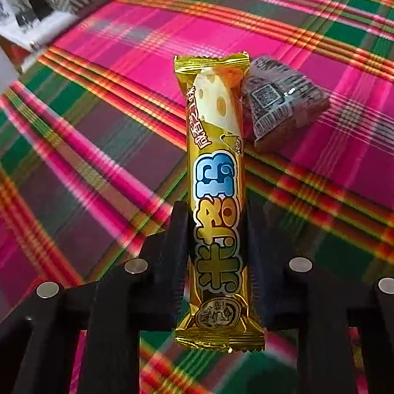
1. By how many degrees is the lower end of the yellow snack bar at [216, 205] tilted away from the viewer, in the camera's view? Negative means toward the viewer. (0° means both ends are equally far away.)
-4
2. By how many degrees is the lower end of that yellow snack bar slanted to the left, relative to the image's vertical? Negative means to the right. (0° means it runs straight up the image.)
-2
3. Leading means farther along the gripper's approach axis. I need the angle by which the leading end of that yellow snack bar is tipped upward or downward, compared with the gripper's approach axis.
Up by 58°.
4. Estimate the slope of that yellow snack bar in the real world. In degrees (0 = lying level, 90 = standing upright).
20°.
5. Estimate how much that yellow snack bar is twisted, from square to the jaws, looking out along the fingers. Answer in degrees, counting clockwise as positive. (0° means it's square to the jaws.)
-2
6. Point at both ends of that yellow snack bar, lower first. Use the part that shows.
[221, 353] and [212, 54]
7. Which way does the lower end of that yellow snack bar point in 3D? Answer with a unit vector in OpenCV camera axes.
x=0.02, y=1.00, z=-0.08
